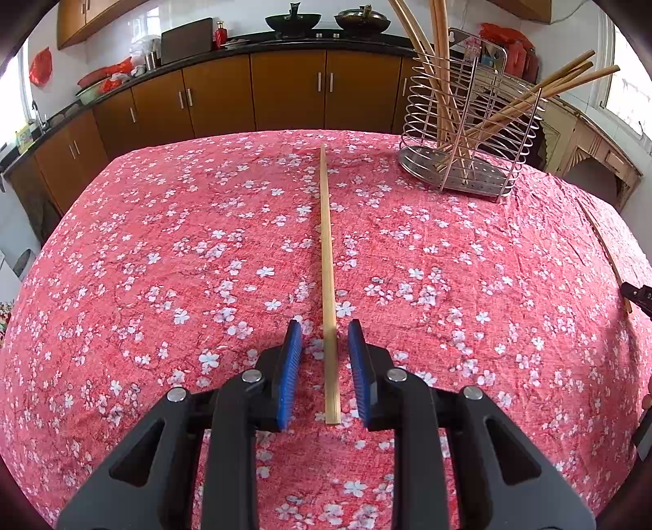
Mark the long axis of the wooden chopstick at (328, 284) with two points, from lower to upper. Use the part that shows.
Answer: (333, 424) and (322, 144)
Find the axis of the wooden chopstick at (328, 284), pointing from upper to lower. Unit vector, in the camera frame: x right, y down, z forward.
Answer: (0.03, 0.78, -0.62)
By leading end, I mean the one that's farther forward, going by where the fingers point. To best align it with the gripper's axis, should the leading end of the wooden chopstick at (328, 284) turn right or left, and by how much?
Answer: turn it right by 2 degrees
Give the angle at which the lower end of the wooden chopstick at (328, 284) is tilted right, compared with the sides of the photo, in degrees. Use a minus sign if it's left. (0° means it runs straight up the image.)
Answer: 2
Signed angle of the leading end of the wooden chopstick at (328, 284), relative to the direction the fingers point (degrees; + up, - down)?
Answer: 36
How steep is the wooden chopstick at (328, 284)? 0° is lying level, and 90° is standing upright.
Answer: 0 degrees
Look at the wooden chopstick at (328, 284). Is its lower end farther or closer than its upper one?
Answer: closer
